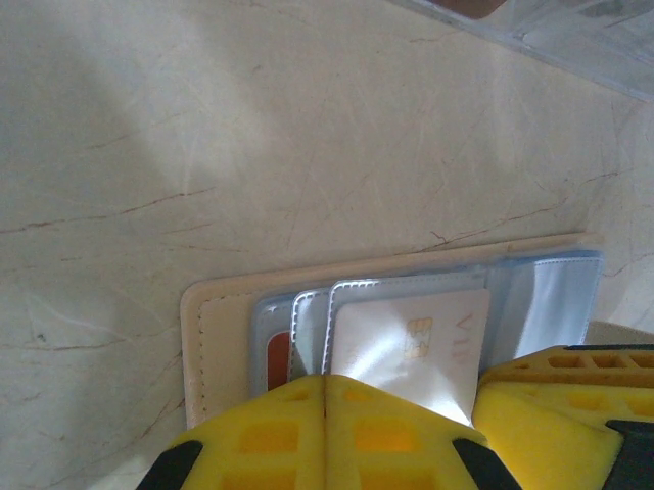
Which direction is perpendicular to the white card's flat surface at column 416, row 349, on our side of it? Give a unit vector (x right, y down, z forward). x=0.50, y=0.17, z=-0.85
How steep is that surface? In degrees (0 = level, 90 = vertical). 6 degrees
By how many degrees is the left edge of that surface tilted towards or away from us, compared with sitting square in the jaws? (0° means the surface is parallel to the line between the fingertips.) towards by 29 degrees
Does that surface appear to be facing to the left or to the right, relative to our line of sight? right
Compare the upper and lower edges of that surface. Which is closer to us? upper
